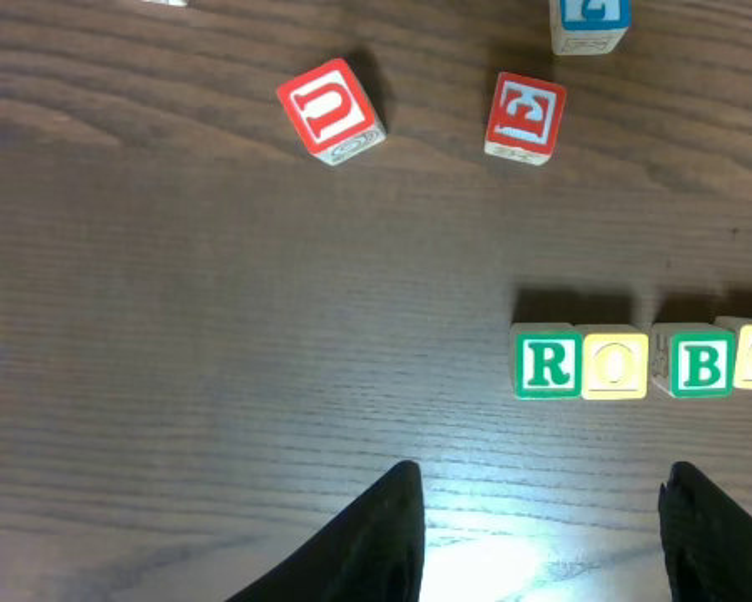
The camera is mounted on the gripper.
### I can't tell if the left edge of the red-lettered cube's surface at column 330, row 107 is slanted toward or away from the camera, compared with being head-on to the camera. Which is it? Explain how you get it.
Normal (right, down, forward): (-0.17, 0.12, -0.98)
Result: Away.

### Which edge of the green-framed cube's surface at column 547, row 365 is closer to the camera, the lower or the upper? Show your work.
Normal (right, down, forward): (-0.20, 0.08, -0.98)
Result: Upper.

